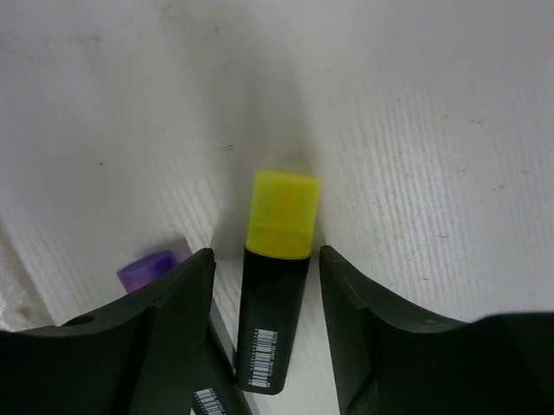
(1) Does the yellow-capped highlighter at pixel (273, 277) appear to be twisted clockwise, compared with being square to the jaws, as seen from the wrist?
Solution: Yes
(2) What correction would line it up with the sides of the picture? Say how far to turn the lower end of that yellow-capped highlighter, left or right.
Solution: Turn it right by 8°
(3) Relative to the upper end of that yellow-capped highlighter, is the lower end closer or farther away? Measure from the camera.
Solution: Farther away
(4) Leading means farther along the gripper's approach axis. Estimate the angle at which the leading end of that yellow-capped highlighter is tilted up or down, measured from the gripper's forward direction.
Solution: Up by 55°
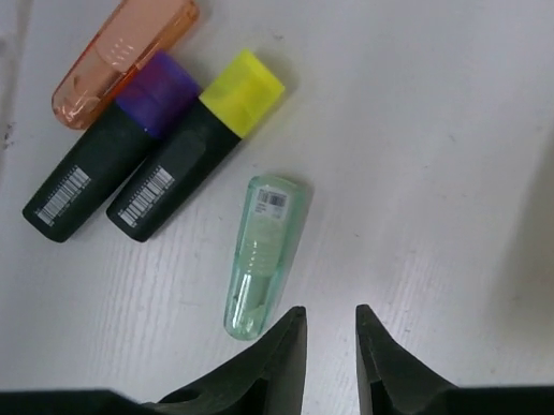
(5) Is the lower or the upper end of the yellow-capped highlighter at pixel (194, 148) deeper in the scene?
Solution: Lower
